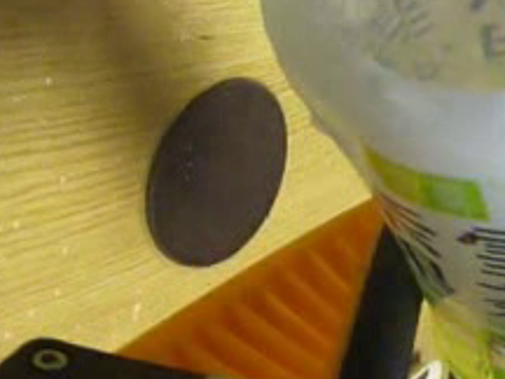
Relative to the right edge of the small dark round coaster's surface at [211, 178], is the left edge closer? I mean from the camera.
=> yes
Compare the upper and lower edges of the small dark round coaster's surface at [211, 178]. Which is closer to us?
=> upper
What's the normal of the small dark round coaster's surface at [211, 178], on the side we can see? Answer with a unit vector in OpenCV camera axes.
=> x=0.82, y=0.27, z=-0.51
